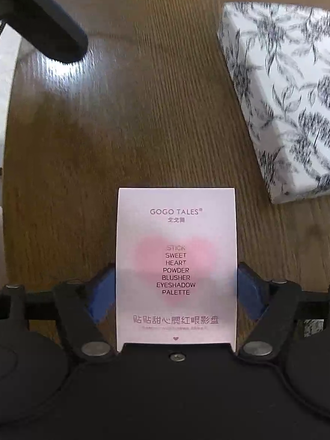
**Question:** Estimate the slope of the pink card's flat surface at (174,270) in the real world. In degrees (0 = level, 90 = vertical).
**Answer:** 3°.

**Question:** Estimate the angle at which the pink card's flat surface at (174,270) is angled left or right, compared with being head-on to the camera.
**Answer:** Right by 3°.

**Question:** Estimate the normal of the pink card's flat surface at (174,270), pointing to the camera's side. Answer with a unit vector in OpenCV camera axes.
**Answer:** [0.02, -0.16, -0.99]

